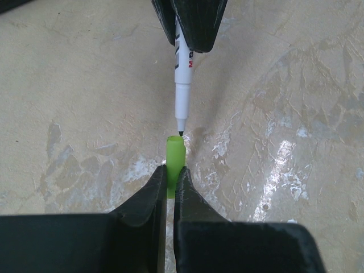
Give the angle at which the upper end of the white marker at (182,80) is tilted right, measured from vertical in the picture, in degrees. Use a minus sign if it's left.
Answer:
0
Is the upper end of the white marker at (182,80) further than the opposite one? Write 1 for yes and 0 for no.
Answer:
0
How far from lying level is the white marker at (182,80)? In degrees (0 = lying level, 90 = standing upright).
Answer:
41 degrees
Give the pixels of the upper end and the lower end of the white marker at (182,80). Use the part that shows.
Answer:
(183,18) and (182,135)
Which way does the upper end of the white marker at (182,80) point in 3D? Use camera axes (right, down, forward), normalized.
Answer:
(0.01, -0.90, -0.44)
